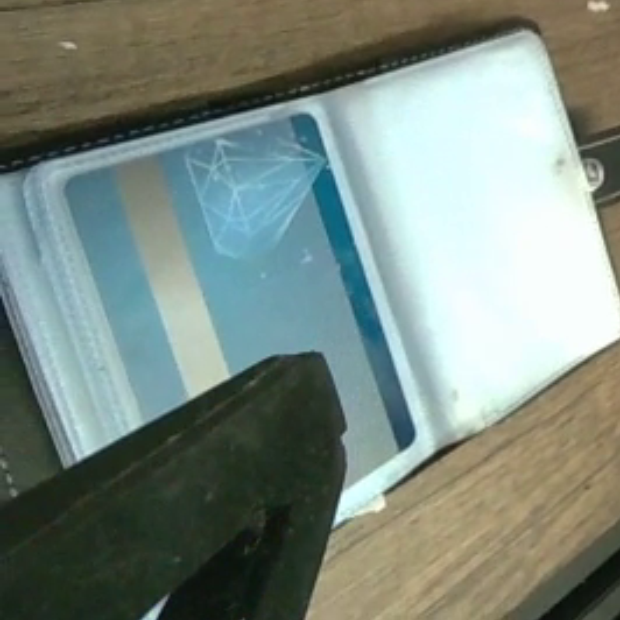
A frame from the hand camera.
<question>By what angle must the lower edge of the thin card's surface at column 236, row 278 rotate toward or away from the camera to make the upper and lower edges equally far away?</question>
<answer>Turn it away from the camera by 3 degrees</answer>
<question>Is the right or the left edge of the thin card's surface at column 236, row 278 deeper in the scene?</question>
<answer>The right edge</answer>
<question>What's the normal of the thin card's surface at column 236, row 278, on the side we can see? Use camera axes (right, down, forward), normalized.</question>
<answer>[0.49, -0.02, -0.87]</answer>
